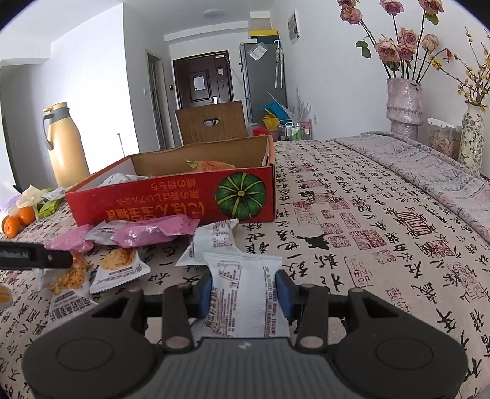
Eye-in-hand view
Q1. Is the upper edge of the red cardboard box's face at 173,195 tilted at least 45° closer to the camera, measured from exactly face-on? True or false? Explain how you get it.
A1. Normal (right, down, forward): x=-0.08, y=0.46, z=-0.88
Result: False.

